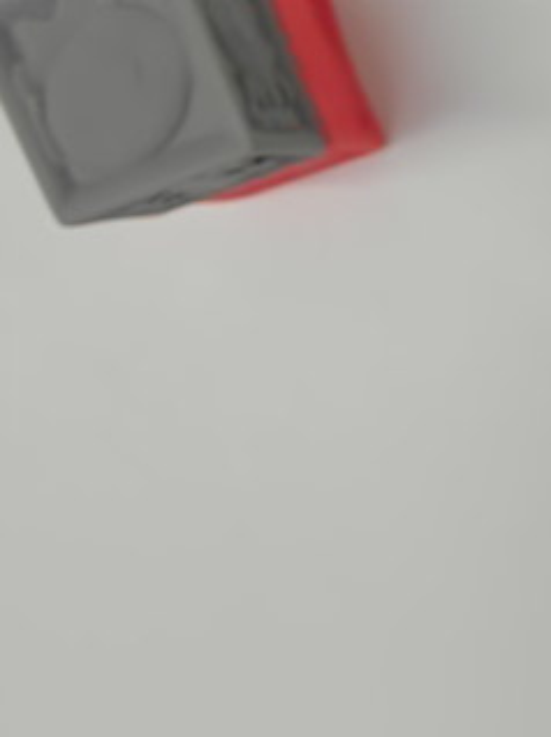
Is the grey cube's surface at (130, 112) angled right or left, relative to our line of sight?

left

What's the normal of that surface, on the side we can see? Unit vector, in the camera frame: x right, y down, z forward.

x=-0.38, y=0.14, z=-0.92

